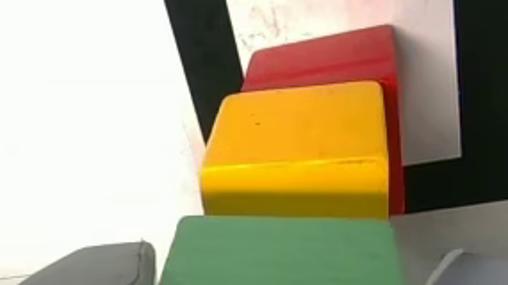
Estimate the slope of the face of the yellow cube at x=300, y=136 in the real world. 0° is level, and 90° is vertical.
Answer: 88°
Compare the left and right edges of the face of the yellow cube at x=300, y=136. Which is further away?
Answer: The left edge
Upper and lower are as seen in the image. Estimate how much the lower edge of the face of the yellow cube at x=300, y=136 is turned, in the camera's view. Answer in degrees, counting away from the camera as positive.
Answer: -63
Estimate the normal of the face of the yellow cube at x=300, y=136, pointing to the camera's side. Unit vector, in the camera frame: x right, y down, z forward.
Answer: (-0.13, -0.89, -0.45)
